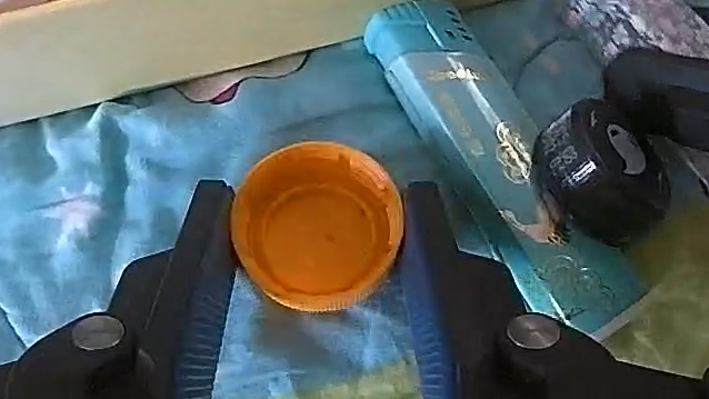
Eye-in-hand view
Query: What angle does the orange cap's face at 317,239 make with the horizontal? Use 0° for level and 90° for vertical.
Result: 13°
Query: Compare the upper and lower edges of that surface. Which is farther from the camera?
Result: upper
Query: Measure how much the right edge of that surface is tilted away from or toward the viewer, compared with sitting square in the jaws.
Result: 3° away
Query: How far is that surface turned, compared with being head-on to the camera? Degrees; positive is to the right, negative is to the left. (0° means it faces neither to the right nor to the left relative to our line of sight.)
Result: 4
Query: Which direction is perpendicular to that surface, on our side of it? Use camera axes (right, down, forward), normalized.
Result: (0.12, -0.21, -0.97)
